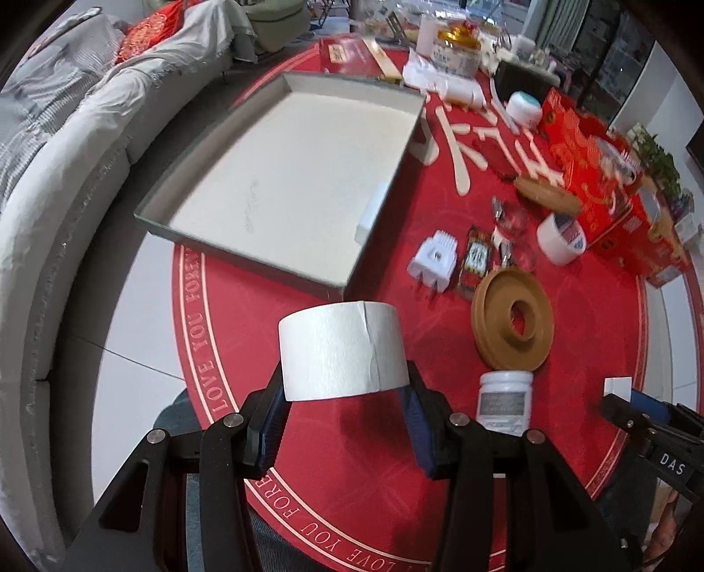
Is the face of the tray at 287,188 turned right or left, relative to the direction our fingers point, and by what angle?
right by 1 degree
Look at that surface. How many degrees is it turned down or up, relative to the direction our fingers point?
up by 36 degrees
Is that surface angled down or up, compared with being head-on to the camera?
up
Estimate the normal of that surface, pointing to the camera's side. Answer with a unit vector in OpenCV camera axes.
x=0.05, y=-0.40, z=-0.92
